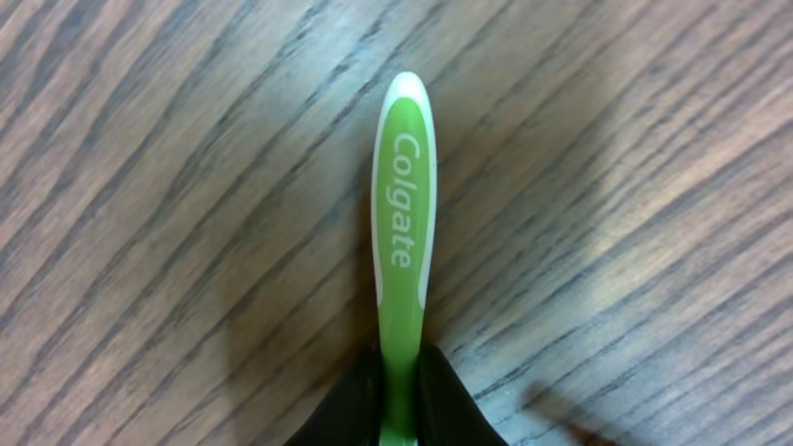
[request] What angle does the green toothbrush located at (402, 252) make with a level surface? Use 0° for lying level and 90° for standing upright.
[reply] 3°
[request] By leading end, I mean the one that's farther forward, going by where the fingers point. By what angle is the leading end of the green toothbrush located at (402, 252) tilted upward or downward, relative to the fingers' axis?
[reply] 73° upward
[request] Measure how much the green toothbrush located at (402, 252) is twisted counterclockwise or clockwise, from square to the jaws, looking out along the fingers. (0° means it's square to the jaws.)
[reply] 0°
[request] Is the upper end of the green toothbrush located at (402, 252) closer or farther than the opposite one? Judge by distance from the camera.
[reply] Closer
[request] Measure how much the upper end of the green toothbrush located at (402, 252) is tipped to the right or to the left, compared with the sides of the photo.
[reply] 1° to the right
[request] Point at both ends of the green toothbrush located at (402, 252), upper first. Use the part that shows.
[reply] (405, 72) and (399, 445)
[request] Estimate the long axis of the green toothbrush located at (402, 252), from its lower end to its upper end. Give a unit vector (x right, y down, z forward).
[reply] [0.01, -0.99, -0.14]
